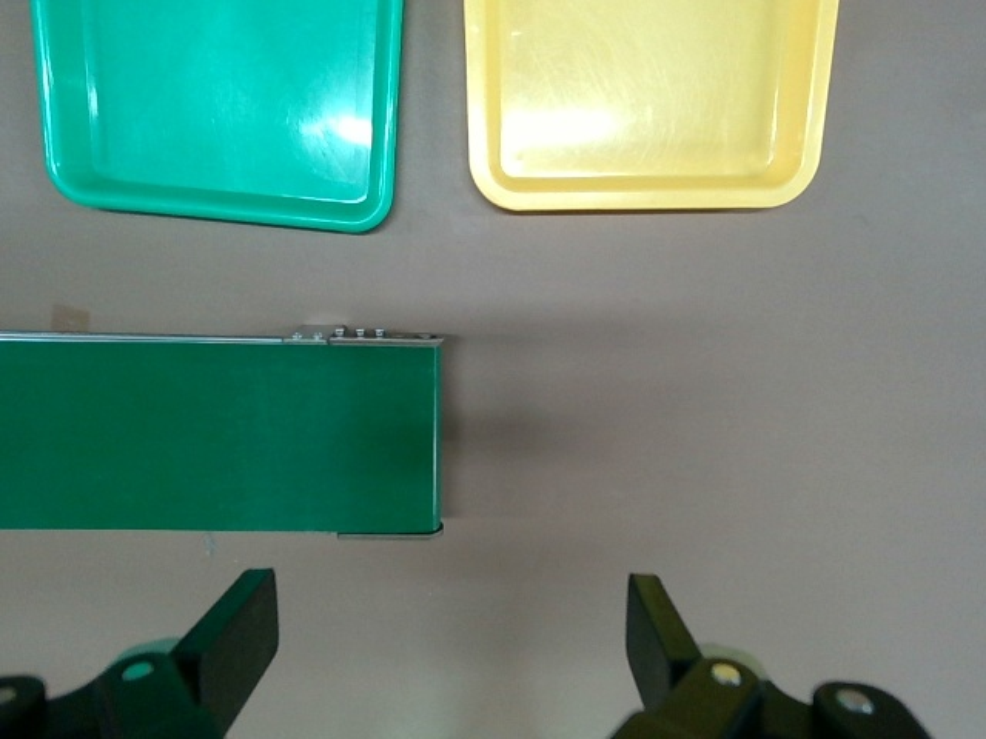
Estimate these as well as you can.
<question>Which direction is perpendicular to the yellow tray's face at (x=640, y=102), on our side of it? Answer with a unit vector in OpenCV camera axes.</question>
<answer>[0.03, 0.24, -0.97]</answer>
